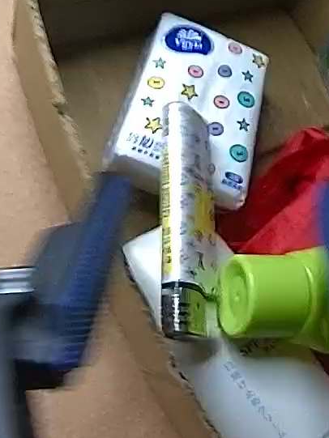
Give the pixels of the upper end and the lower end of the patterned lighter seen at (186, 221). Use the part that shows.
(186, 102) and (187, 339)
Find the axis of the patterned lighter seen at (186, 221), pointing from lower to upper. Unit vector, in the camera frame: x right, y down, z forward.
[0.02, -0.94, 0.33]
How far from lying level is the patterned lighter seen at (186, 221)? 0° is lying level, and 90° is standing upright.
4 degrees.
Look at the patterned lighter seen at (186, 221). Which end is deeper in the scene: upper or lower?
The upper end.
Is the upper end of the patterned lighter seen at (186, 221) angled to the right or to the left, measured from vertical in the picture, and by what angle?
0 degrees.
